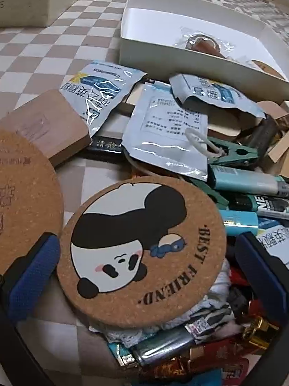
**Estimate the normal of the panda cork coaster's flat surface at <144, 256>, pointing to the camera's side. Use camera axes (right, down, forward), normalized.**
[-0.19, -0.58, -0.79]

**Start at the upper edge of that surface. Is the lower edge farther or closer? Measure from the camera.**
Closer

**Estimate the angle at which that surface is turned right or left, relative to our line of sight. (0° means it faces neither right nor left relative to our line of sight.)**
12 degrees left

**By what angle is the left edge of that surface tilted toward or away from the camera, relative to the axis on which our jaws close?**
12 degrees away

